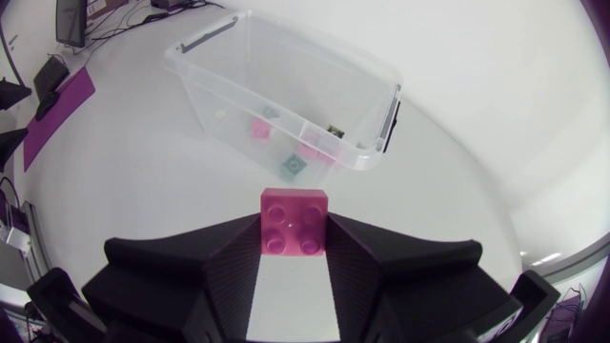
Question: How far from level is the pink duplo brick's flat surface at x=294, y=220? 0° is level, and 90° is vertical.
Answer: 32°

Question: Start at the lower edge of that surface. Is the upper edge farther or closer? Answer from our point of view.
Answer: closer

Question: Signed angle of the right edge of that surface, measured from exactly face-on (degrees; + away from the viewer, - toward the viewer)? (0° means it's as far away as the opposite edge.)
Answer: 1

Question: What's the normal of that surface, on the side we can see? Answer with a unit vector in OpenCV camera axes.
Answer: x=0.07, y=0.07, z=-1.00

